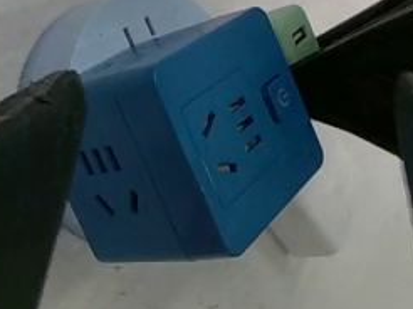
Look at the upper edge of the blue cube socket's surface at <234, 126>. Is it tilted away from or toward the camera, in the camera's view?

away

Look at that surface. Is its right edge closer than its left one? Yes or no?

no

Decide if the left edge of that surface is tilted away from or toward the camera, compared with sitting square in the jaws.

toward

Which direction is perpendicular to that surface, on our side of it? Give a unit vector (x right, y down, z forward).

[0.68, -0.10, -0.73]

